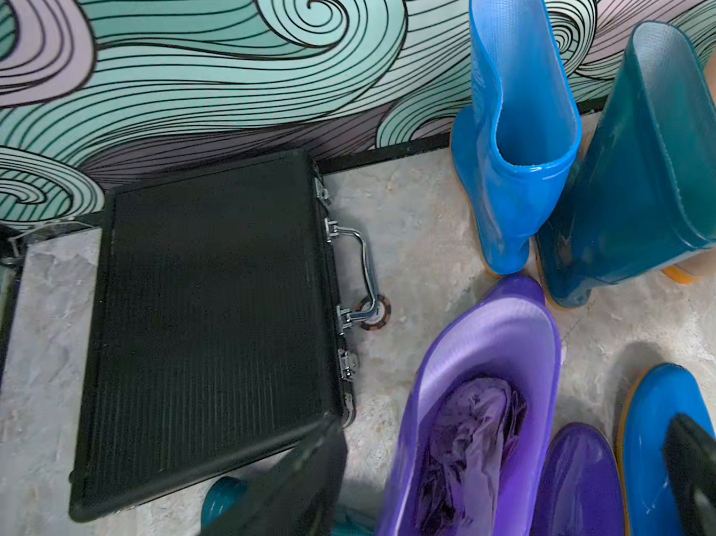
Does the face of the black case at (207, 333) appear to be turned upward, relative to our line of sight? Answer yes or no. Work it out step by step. Normal (right, down, forward): [-0.25, -0.34, -0.91]
Result: Yes.
